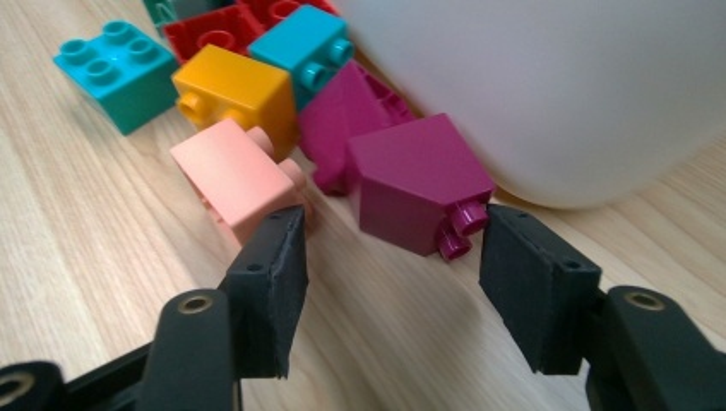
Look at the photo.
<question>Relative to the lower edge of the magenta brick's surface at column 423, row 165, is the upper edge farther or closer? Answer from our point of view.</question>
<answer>farther</answer>
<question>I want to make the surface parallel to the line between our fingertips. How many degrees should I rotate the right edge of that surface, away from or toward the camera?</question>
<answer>turn it 2° toward the camera</answer>
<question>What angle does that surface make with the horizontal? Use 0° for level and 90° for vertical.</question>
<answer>1°</answer>
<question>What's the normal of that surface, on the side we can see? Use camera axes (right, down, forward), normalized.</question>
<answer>x=0.04, y=-0.51, z=-0.86</answer>
